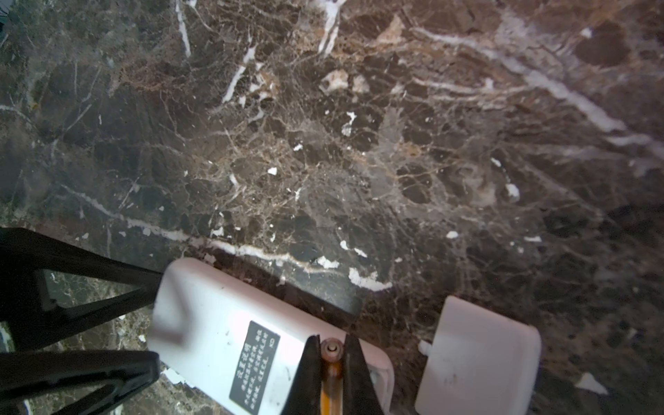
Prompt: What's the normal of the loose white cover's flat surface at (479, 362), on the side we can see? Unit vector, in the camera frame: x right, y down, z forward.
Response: [-0.39, -0.16, -0.91]

